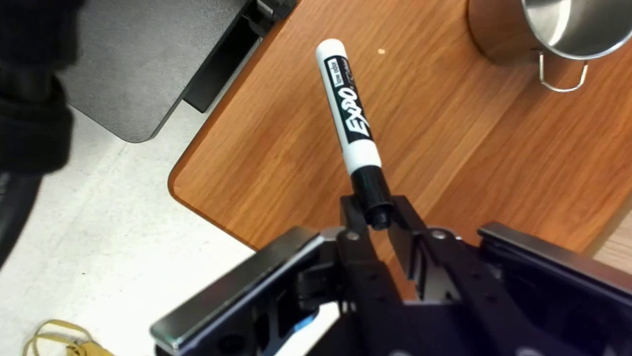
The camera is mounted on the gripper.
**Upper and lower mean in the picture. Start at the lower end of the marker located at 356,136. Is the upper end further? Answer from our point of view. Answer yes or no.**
Yes

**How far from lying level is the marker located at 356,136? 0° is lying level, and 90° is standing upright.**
38 degrees

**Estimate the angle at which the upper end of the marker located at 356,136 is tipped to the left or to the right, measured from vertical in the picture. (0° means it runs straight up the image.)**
17 degrees left

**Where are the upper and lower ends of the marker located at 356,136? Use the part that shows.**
327,39 and 384,228

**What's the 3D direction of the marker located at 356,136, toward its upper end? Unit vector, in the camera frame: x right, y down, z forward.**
(-0.20, -0.87, 0.44)

